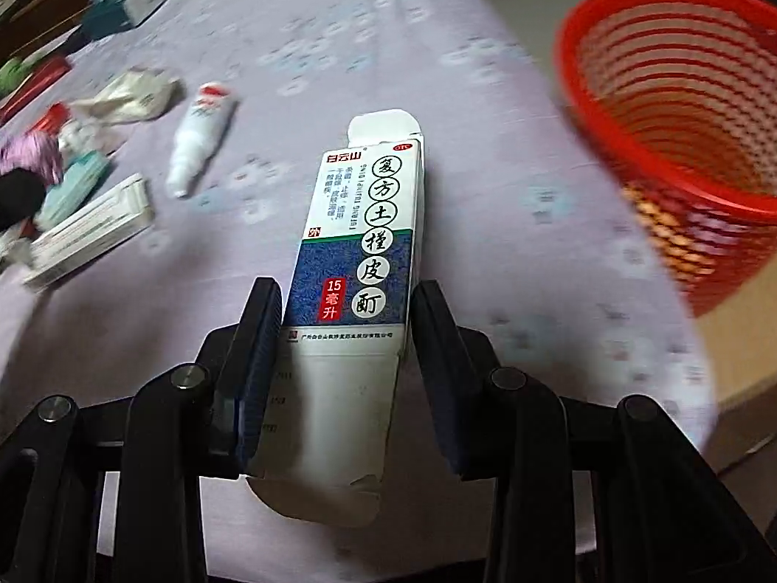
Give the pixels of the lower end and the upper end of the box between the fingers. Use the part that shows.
<303, 519> and <387, 108>
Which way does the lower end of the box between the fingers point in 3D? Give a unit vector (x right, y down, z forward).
[-0.12, 0.86, -0.49]
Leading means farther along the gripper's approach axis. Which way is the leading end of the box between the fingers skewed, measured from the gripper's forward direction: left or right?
Right
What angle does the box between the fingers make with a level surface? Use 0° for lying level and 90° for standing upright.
2 deg
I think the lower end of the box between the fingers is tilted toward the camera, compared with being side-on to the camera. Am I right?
Yes
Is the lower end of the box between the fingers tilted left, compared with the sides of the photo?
Yes
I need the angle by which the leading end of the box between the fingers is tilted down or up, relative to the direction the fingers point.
31 deg up
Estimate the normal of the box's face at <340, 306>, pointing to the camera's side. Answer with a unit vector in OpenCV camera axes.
[-0.22, -0.51, -0.83]
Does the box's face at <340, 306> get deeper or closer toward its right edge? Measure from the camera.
Closer
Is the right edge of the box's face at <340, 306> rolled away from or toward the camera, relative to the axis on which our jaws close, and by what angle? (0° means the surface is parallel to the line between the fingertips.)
17 deg toward
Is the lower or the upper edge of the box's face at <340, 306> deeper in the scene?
Upper
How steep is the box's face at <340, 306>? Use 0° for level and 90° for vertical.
3 deg
